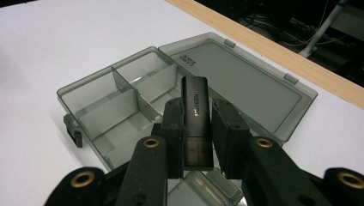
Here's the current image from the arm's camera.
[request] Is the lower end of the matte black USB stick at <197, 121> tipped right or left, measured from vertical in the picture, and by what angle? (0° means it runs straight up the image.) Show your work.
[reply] Ends: lower <201, 170>; upper <192, 75>
Result: right by 5 deg
